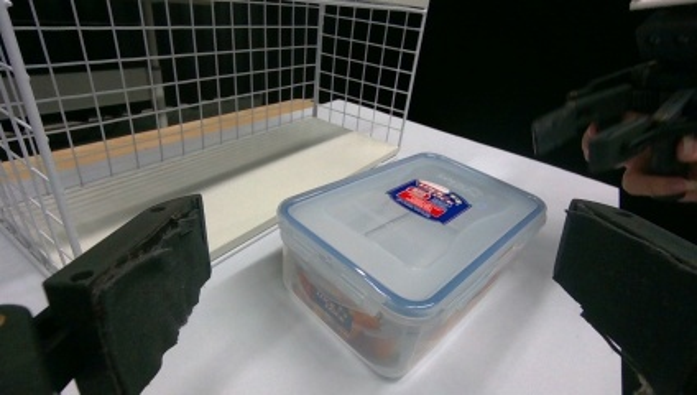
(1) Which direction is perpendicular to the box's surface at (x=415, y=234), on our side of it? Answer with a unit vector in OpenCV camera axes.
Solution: [0.13, -0.83, -0.54]
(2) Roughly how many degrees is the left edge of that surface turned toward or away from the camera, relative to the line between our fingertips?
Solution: 7 degrees toward
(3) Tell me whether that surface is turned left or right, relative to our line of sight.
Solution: right
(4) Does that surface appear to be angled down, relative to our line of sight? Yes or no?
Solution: no
